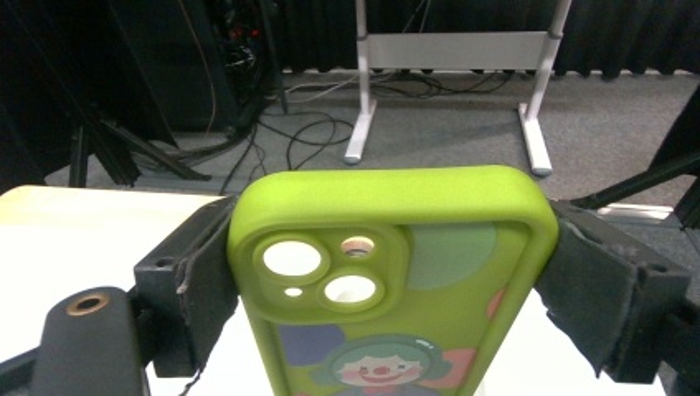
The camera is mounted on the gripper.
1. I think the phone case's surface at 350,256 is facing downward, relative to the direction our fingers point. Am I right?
yes
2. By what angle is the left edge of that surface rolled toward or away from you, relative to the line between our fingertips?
toward by 3°
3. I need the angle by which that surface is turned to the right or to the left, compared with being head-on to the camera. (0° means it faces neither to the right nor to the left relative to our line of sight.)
right by 4°
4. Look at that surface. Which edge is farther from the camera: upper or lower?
lower
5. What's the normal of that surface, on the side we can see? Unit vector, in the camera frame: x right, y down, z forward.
[0.05, 0.59, -0.81]
